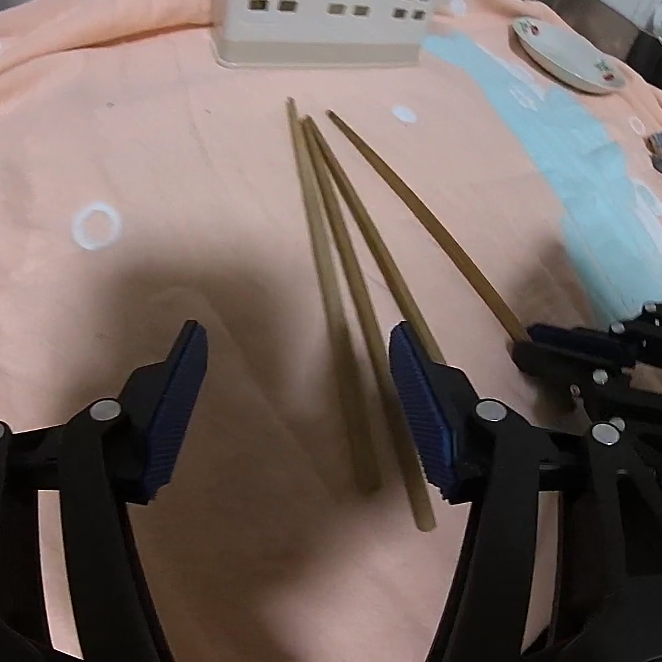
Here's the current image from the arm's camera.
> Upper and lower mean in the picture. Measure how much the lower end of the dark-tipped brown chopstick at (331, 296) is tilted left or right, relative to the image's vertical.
11 deg right
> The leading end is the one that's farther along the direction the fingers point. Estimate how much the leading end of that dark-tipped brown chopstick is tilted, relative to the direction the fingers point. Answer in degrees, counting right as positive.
-9
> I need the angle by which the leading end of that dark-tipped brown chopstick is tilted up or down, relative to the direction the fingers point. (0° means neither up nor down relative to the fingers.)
36 deg up
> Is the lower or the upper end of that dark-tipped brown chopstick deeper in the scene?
The upper end
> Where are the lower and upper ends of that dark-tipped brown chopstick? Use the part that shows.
(369, 493) and (290, 98)
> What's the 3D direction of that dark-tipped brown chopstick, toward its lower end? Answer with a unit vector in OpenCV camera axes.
x=0.17, y=0.90, z=-0.39
